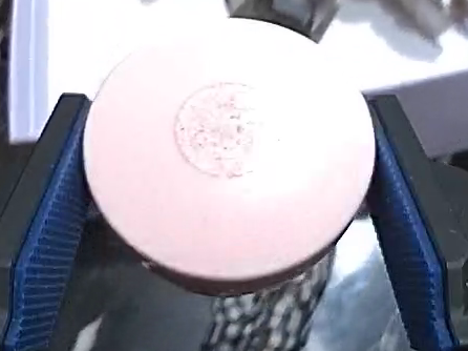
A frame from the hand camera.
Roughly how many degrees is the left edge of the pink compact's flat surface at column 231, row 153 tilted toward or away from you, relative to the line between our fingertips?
Away from me by 2°
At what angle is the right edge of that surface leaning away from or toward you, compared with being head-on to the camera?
Toward me by 1°
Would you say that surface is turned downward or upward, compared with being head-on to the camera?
Upward
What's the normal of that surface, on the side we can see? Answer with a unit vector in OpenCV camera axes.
(-0.02, -0.32, -0.95)
